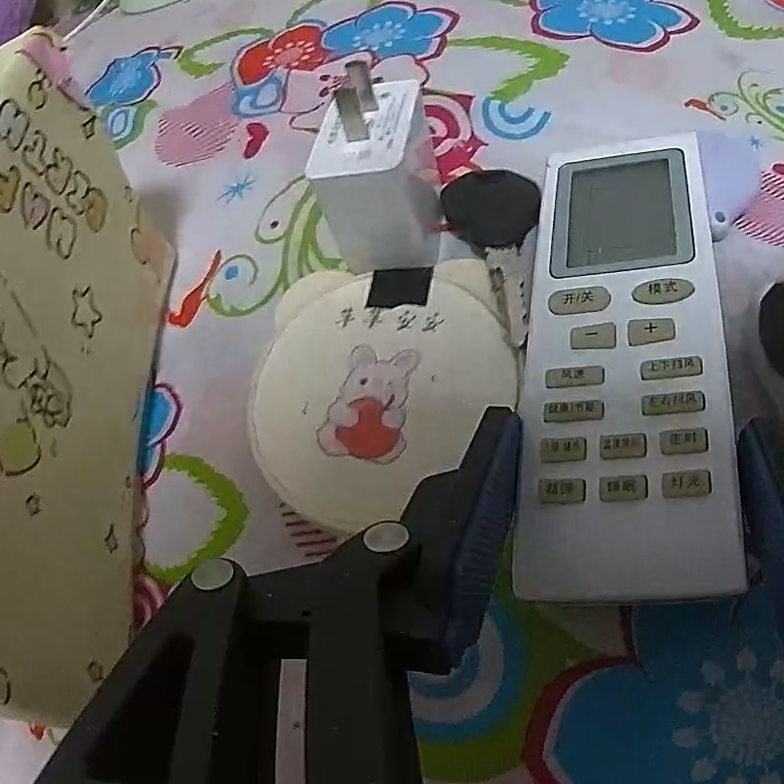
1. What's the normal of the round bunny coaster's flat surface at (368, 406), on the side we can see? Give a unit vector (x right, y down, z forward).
x=-0.28, y=-0.47, z=-0.83
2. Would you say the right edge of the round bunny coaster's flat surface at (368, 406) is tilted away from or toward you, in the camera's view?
Toward
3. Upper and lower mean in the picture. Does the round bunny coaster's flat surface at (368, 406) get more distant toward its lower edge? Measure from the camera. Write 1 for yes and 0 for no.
0
